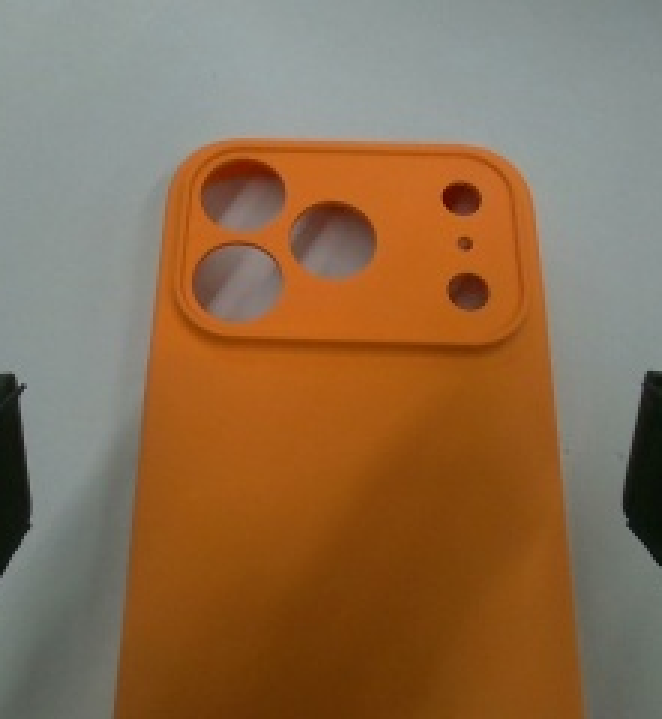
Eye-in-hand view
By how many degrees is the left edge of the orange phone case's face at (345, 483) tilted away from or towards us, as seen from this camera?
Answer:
6° towards us
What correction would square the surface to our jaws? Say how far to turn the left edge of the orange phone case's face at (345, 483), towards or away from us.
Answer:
turn it 2° towards us
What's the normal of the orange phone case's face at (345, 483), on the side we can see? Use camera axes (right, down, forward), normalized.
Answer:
[0.07, -0.29, -0.95]
